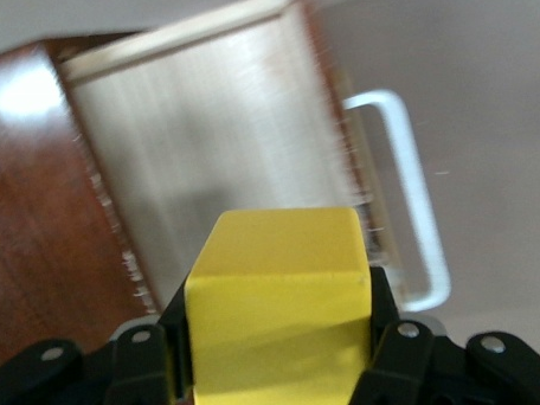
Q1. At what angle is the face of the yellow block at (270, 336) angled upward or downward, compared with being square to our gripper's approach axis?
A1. down by 4°

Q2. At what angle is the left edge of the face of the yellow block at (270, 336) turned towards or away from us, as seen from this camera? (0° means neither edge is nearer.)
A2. away by 8°

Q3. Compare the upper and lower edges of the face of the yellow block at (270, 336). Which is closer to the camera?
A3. upper

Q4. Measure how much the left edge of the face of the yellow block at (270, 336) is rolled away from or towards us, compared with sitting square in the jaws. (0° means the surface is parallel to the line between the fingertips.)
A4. away by 2°

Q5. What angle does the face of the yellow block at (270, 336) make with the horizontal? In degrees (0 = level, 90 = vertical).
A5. 8°

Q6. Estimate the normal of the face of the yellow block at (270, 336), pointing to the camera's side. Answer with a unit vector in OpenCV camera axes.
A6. [-0.12, 0.36, -0.93]

